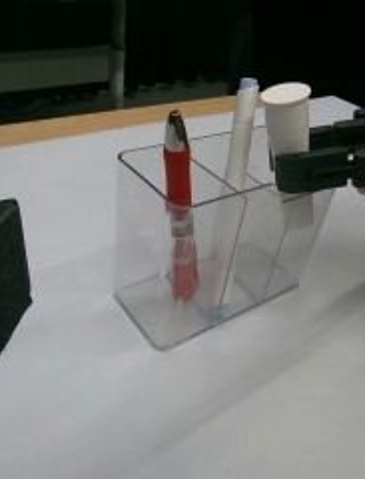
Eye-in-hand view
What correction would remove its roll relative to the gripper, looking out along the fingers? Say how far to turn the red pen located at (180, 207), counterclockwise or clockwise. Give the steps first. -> Ends: lower (186, 300); upper (174, 110)
Axis, upper to lower (right, down, forward): x=0.05, y=0.78, z=0.62
Fingers: x=-0.01, y=-0.30, z=0.95
Result: Turn it 3° clockwise.
